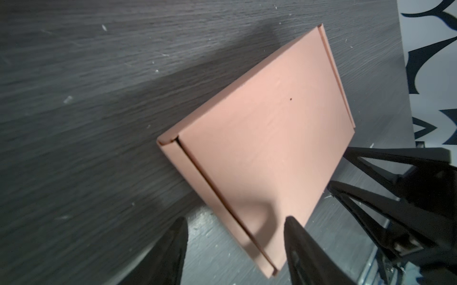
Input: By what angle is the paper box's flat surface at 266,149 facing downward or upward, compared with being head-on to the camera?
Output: 3° down
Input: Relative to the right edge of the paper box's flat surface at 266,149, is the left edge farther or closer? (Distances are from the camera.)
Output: closer
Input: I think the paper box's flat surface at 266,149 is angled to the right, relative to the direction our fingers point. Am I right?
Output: yes
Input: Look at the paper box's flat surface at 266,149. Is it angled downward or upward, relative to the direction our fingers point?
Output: up
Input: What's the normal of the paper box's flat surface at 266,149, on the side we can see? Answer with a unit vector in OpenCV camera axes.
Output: x=0.51, y=0.01, z=-0.86
